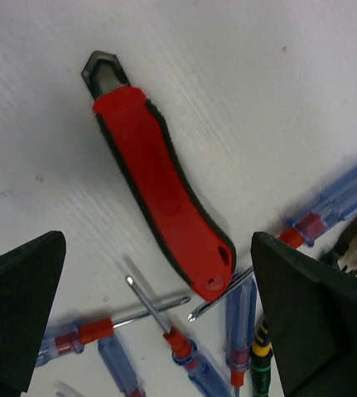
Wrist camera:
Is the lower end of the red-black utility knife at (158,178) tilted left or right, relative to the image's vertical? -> Right.
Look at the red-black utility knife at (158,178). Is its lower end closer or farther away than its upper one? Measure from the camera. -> Farther away.
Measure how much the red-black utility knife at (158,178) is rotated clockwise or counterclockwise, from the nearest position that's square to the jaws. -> Counterclockwise by 28 degrees.
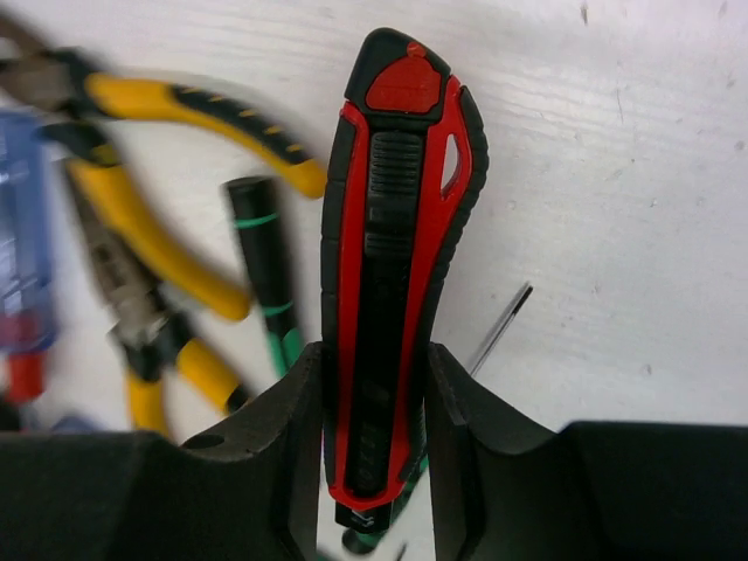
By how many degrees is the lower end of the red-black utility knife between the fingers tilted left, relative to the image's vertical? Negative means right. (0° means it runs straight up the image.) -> 6
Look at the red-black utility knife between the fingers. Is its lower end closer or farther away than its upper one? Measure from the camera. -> Farther away.
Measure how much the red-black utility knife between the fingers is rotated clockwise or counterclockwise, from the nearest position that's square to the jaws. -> Clockwise by 6 degrees.
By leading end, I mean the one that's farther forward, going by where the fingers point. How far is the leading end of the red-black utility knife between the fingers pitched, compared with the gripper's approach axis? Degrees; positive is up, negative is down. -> 64
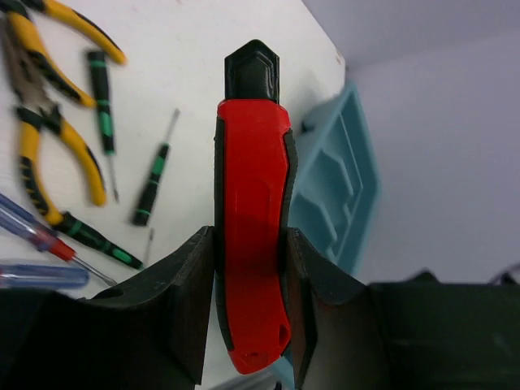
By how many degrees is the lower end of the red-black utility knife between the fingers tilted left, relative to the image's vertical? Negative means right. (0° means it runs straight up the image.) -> -1
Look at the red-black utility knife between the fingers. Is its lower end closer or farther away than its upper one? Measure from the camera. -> Farther away.
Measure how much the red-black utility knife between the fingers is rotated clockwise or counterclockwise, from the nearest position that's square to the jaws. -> 0 degrees.
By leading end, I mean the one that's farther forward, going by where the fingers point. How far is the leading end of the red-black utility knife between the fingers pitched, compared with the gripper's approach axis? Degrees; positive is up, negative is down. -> 53
